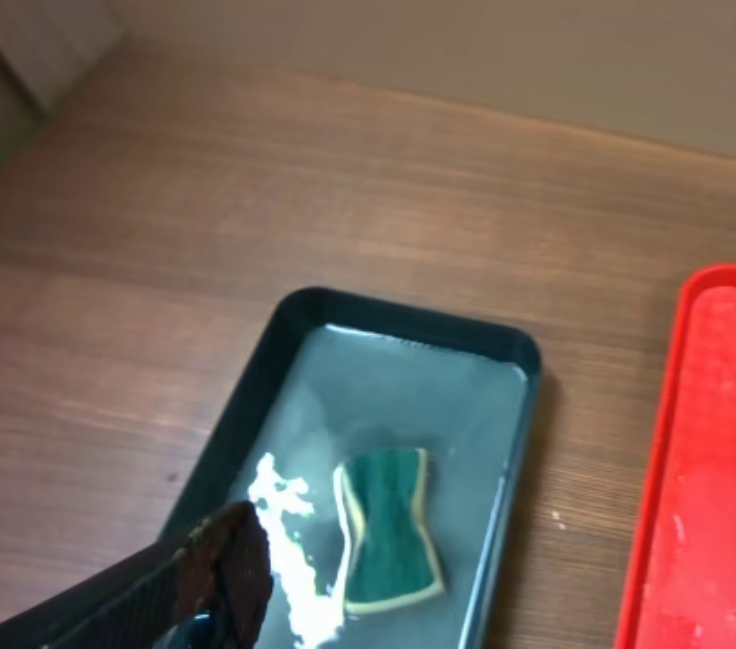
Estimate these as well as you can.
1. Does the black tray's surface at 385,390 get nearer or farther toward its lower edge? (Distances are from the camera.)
Nearer.
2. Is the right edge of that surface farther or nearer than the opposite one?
Nearer.
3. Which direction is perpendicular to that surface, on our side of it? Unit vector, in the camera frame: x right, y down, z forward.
x=-0.18, y=-0.50, z=-0.85
